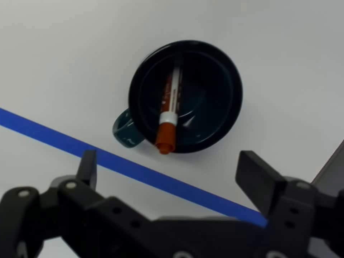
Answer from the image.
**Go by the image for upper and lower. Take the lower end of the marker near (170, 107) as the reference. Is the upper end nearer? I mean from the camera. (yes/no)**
No

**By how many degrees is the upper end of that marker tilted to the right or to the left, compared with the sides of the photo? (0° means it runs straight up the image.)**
To the right by 8°

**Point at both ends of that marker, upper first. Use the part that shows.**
(177, 59) and (163, 154)

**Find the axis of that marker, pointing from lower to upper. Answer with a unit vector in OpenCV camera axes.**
(0.11, -0.84, 0.53)

